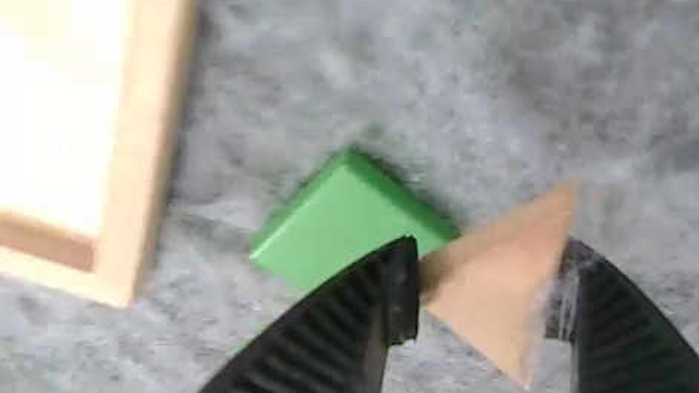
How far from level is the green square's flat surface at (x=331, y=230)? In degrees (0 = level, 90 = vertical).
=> 5 degrees.
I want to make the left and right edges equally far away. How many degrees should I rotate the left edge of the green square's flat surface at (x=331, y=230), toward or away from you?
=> Turn it 12 degrees toward me.
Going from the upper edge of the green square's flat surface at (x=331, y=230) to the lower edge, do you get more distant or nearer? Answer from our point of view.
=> More distant.
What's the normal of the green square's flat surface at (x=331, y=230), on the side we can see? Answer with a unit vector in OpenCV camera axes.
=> x=-0.14, y=0.59, z=-0.80
